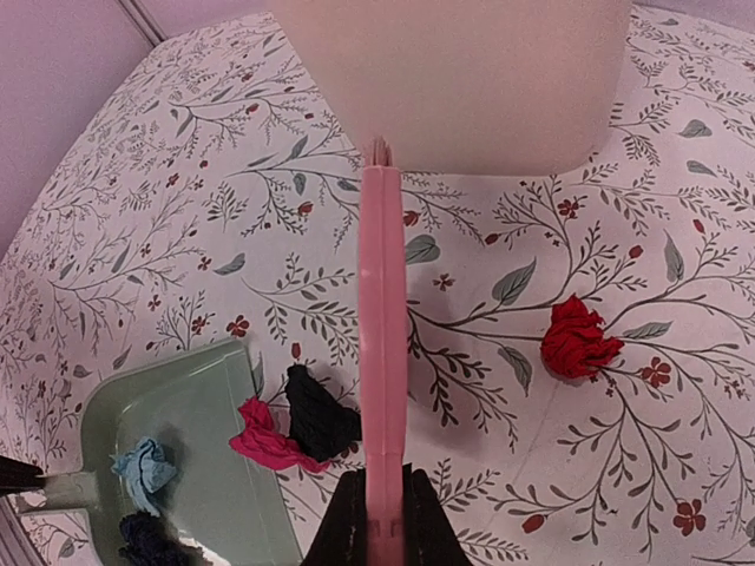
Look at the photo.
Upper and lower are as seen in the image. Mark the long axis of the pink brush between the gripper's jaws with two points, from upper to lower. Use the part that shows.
(379, 139) and (384, 565)
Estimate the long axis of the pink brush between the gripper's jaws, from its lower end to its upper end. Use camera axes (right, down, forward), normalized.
(-0.01, -0.99, 0.15)
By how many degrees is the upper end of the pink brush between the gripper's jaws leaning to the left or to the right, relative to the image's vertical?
1 deg left
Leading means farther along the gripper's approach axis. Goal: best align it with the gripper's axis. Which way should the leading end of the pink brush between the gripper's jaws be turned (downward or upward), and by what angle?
turn it 56 deg down
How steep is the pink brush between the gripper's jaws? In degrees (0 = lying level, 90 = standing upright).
17 deg
